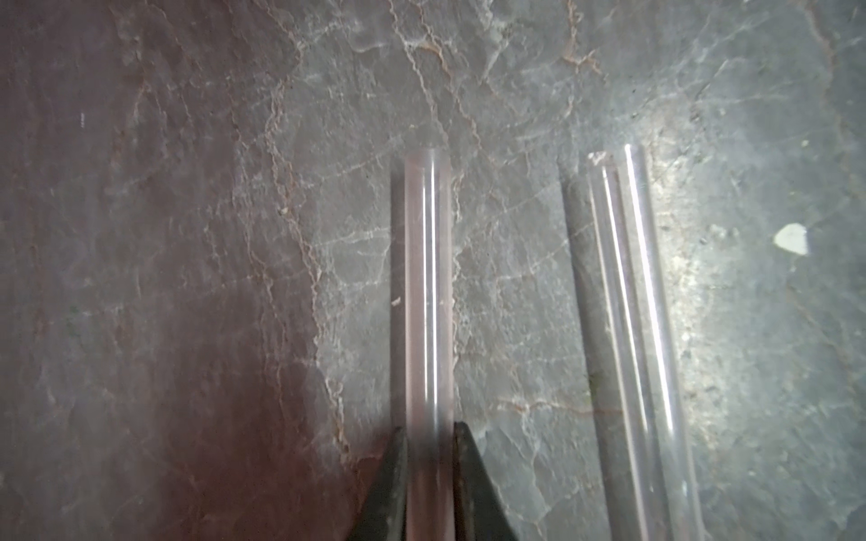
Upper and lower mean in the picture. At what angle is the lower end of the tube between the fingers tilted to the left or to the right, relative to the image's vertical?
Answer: 0°.
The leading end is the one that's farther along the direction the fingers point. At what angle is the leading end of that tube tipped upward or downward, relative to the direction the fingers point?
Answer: 57° upward.
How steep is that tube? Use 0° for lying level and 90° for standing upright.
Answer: 1°.
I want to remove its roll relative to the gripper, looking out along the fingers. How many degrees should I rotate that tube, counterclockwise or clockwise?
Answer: Turn it 1° counterclockwise.
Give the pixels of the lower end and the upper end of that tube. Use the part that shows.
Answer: x=427, y=540 and x=429, y=149
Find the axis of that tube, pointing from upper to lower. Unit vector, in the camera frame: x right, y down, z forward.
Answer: (0.00, 1.00, -0.10)
